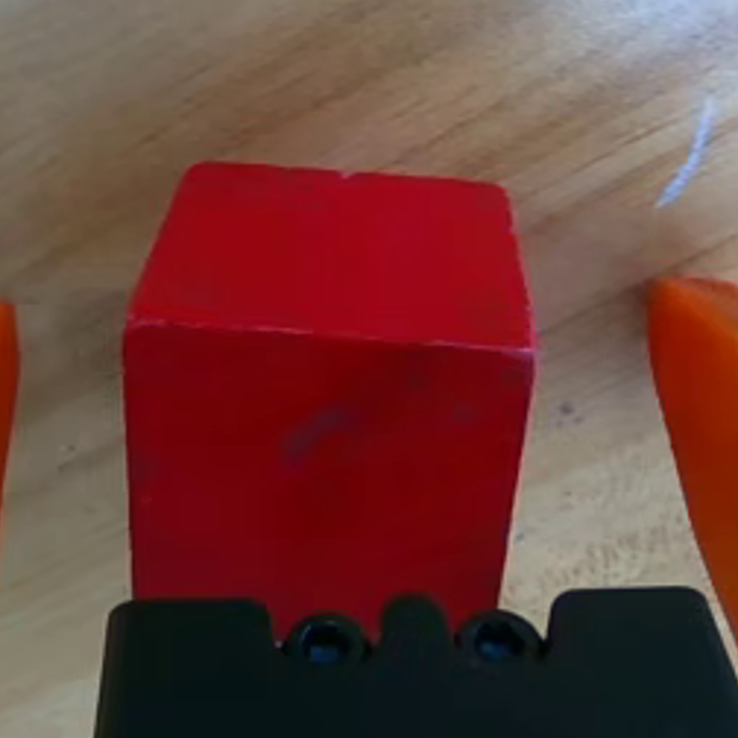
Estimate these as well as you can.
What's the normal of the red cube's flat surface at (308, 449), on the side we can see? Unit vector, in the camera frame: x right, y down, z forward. [-0.02, 0.53, -0.85]
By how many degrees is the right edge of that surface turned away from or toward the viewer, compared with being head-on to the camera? toward by 5 deg
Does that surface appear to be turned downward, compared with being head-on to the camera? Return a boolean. true
